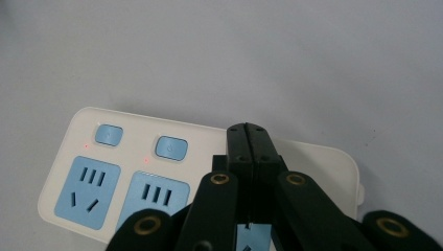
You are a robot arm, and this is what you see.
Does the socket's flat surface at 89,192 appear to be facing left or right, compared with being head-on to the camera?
left
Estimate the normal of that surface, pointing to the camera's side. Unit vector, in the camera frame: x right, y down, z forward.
x=-0.24, y=-0.30, z=-0.93
